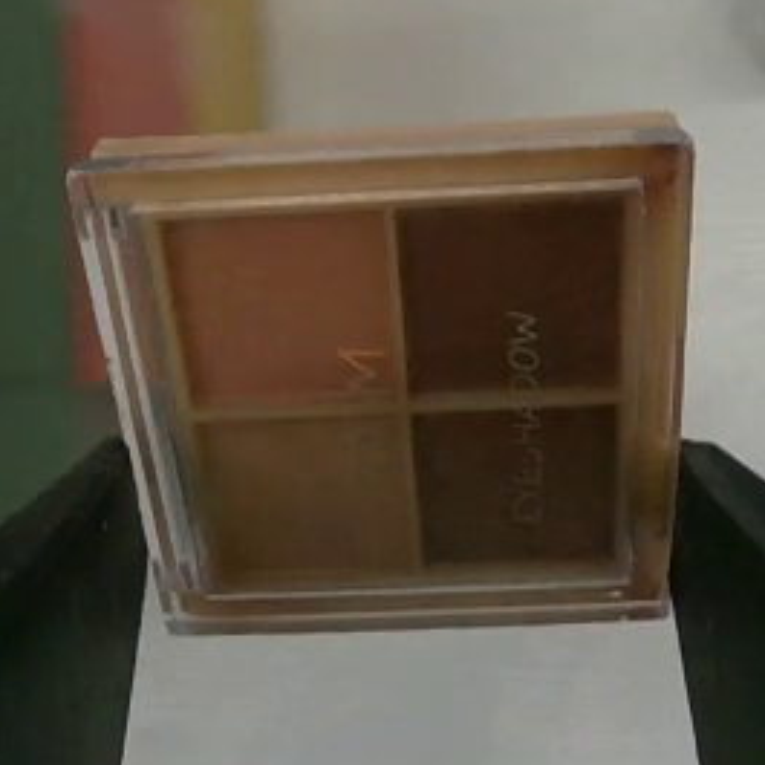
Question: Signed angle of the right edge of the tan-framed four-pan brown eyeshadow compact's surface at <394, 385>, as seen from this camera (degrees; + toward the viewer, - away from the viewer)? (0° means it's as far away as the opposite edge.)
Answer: 4

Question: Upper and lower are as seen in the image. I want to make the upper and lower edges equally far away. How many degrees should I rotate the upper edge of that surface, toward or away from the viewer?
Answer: Turn it 36° away from the viewer.

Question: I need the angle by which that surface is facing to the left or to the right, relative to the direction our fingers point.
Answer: 3° left.

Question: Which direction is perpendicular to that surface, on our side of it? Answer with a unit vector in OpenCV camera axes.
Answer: [-0.07, 0.59, -0.81]

